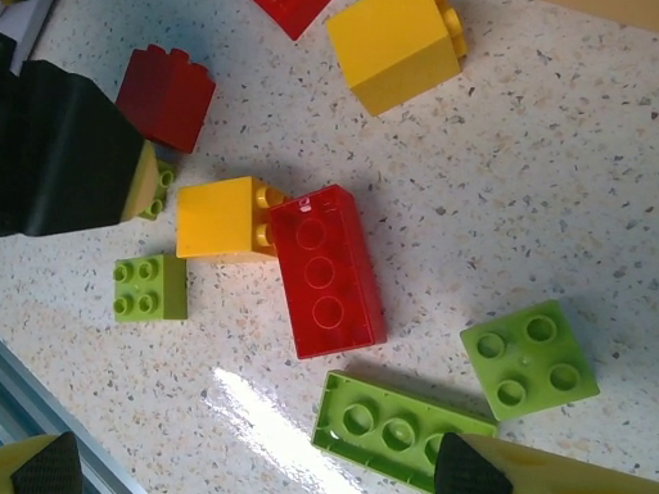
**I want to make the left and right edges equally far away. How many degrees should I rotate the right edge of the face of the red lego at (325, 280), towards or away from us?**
turn it away from us by 22°

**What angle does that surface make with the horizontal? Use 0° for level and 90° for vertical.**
1°

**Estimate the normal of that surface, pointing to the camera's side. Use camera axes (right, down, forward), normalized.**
x=-0.36, y=-0.14, z=-0.92

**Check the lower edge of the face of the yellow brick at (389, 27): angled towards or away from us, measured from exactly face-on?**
towards

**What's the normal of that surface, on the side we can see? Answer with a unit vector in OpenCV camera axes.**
x=-0.37, y=-0.12, z=-0.92

